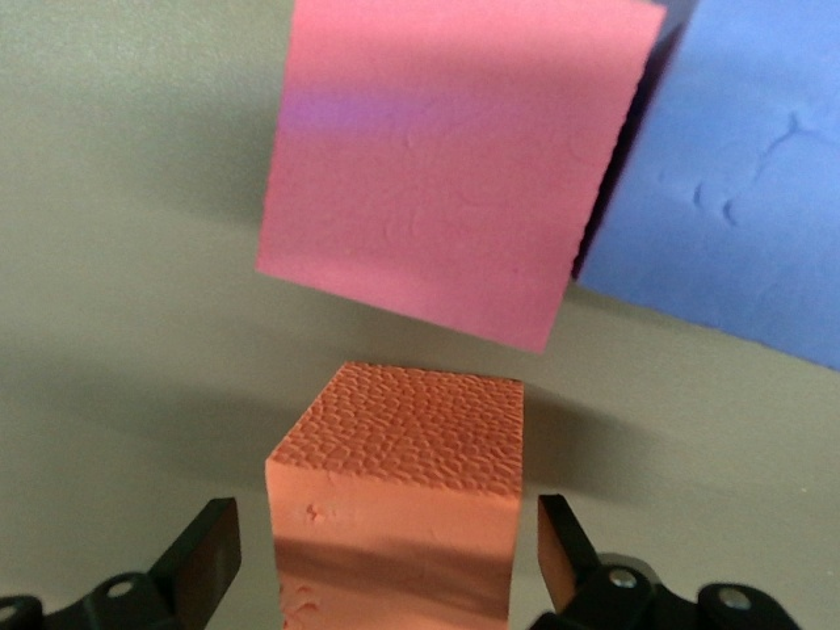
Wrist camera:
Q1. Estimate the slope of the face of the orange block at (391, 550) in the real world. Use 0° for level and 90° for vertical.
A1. 0 degrees

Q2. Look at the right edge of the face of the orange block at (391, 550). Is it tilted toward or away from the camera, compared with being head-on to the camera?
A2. toward

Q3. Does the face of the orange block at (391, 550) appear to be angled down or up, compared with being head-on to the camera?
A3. down

